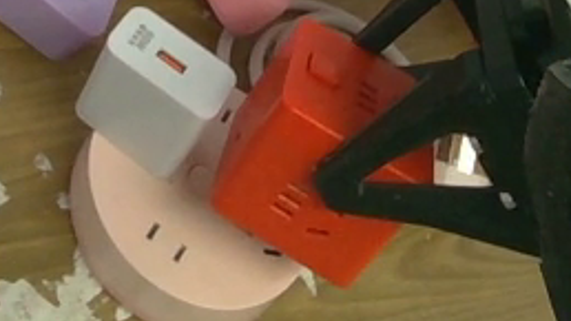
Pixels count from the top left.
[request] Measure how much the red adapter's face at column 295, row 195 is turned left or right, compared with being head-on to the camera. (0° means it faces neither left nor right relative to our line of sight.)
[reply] left by 9°
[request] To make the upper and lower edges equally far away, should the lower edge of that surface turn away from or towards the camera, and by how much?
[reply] turn it towards the camera by 42°
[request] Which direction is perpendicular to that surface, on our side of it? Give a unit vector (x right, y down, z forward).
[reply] x=-0.13, y=0.64, z=-0.76
